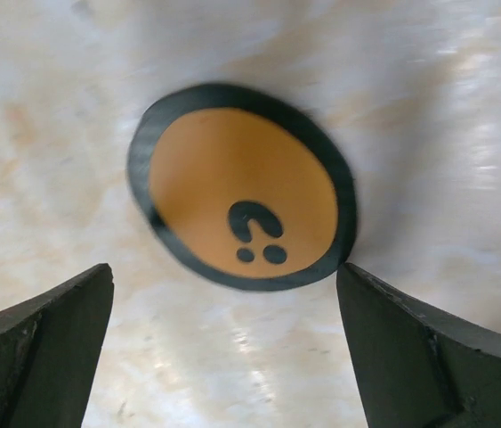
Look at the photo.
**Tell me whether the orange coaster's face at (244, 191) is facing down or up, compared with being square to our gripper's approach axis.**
Up.

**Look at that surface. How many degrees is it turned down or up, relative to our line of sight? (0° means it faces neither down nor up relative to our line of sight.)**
26 degrees down.

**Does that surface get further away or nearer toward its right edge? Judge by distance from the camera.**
Nearer.

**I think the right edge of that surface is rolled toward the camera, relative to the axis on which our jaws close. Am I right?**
Yes.

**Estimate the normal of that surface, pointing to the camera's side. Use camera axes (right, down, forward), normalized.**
[-0.22, 0.47, -0.85]

